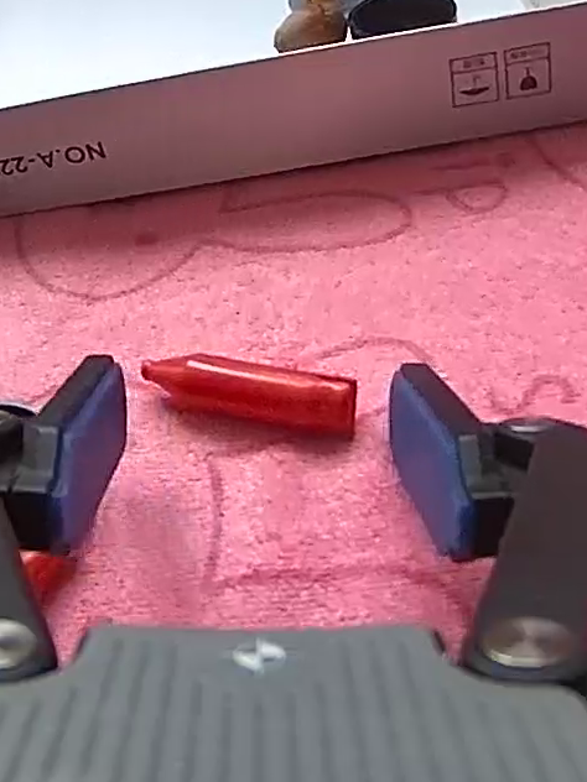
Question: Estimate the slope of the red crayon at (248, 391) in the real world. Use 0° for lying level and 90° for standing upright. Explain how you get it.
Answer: Ends: right (356, 410); left (140, 371)
Axis, left to right (right, down, forward): (0.93, 0.16, -0.34)
Up: (-0.17, -0.63, -0.75)
Result: 0 deg

